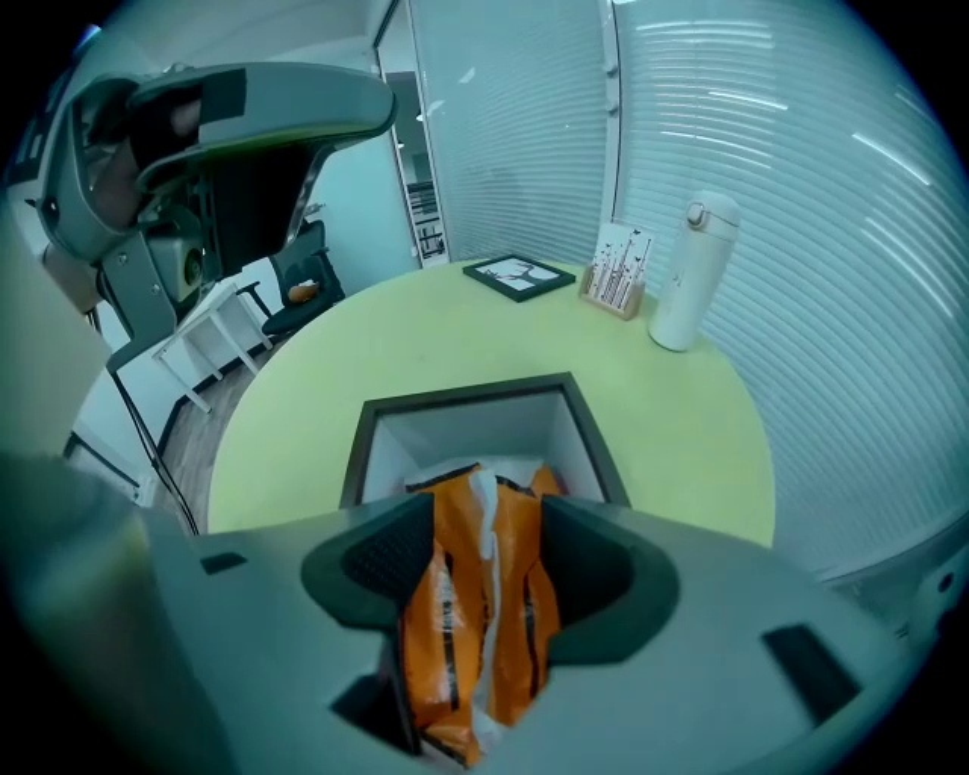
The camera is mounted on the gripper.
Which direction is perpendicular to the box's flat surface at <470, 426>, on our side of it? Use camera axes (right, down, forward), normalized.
x=0.09, y=0.54, z=-0.83
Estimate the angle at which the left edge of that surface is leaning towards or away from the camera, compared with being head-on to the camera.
Towards by 3°.
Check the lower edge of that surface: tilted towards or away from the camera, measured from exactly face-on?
Away.
